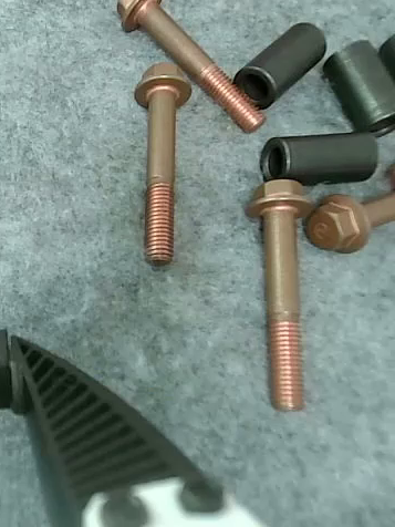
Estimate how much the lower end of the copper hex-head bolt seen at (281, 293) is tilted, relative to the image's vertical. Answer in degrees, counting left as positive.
-3
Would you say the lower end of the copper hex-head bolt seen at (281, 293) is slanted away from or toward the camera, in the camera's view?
toward the camera
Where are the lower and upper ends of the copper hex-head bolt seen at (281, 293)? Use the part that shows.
(287, 410) and (276, 180)
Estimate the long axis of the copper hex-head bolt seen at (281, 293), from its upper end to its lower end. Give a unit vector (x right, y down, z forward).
x=0.00, y=0.96, z=-0.28
